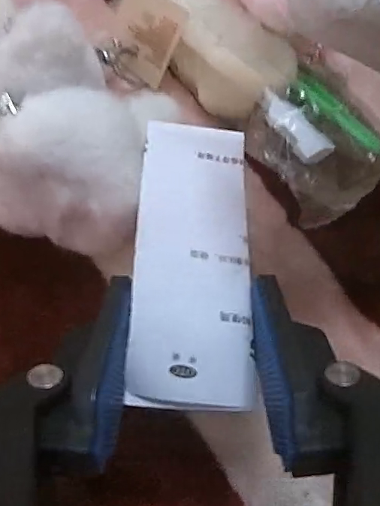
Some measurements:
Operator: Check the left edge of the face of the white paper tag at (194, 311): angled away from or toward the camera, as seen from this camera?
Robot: Toward.
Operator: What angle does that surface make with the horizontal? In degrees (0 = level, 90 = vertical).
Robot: 4 degrees.
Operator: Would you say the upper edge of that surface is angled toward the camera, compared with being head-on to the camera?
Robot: No.
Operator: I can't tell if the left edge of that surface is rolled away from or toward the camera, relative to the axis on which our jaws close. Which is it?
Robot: Toward.
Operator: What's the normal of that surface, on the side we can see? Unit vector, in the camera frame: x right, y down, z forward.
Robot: (0.17, -0.55, -0.82)
